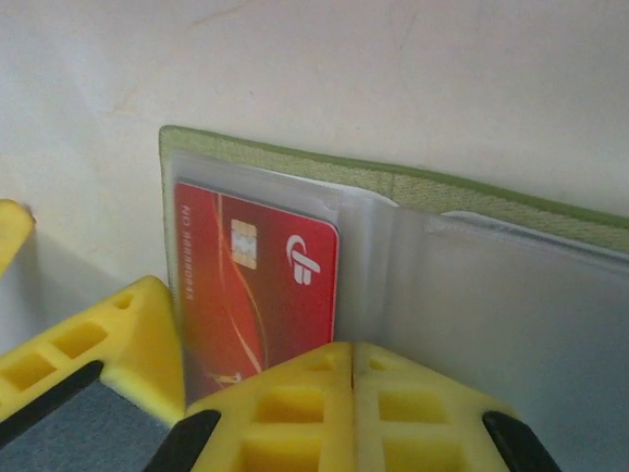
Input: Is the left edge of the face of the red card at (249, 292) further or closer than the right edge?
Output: Further.
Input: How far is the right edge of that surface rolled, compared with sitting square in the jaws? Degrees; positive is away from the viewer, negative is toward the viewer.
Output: -31
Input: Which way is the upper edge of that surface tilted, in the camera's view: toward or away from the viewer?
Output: Toward the viewer.
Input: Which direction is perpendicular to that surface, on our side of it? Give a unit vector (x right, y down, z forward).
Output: x=-0.59, y=0.26, z=-0.77
